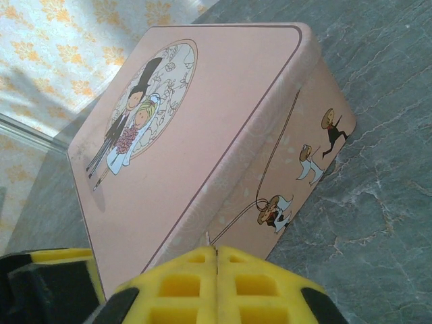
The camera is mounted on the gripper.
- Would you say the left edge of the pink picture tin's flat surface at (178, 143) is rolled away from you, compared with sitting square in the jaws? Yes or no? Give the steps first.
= Normal (right, down, forward): x=-0.64, y=-0.39, z=-0.66
Line between the fingertips: x=1.00, y=0.00, z=-0.01
Result: yes
